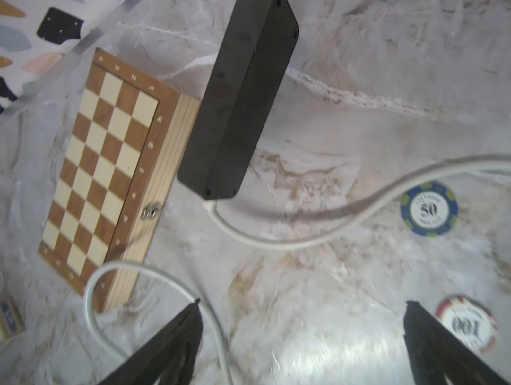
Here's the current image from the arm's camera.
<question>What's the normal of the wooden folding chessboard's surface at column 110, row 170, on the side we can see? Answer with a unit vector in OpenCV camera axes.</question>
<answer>[-0.47, 0.04, -0.88]</answer>
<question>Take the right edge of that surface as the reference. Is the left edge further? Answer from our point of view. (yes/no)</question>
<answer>yes</answer>
